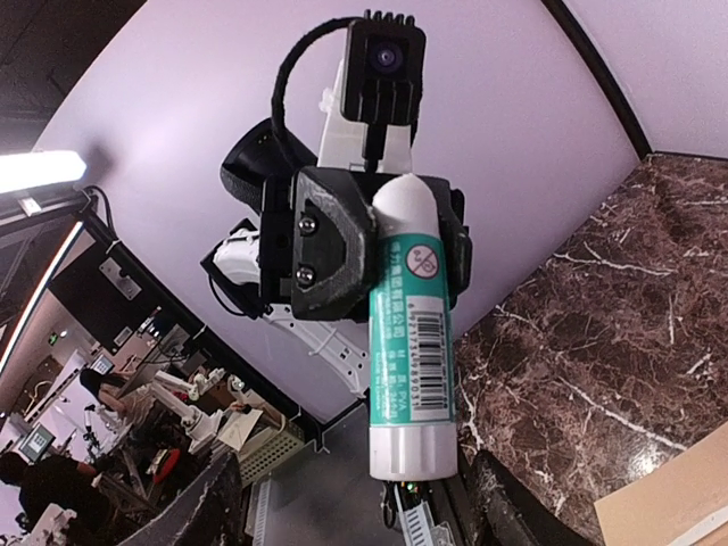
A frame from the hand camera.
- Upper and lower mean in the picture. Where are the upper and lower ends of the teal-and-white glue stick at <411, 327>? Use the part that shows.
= <408, 174> and <407, 480>
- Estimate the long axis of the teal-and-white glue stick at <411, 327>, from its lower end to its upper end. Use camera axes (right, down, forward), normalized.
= (0.03, -0.94, 0.35)
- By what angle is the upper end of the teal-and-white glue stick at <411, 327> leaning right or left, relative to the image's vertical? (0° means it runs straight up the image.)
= 0°.
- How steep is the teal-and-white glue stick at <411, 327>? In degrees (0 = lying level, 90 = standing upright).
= 32°.
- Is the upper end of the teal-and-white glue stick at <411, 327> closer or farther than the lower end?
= Farther.
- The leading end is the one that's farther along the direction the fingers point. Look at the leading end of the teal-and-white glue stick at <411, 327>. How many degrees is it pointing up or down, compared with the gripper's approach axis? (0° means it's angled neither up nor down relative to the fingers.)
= 44° up.
